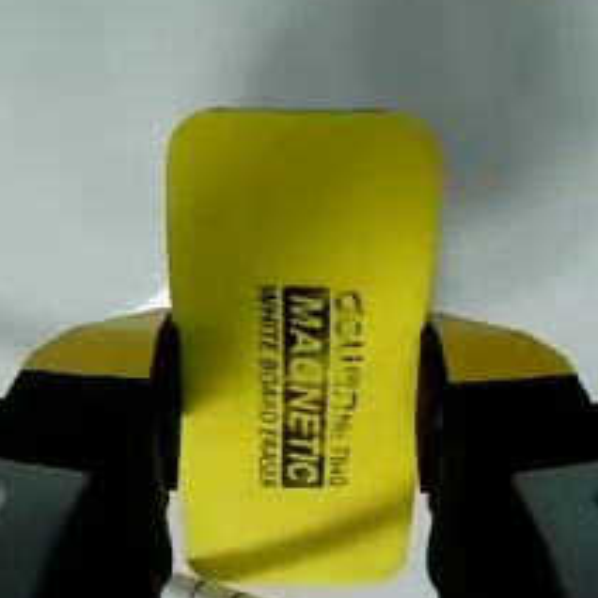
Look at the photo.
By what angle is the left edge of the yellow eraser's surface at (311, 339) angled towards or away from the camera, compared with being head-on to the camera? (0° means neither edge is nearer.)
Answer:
towards by 2 deg
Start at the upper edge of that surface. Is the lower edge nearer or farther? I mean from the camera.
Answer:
farther
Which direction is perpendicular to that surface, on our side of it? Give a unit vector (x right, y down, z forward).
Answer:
[0.01, 0.26, -0.96]
